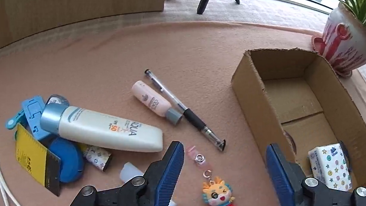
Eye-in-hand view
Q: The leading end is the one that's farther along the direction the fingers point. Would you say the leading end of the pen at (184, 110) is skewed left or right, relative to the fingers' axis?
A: left
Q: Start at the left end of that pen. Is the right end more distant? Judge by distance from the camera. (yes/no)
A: no
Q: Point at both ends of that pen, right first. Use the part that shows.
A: (225, 148) and (145, 70)
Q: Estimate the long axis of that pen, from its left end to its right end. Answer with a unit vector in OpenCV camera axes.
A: x=0.68, y=0.66, z=-0.33
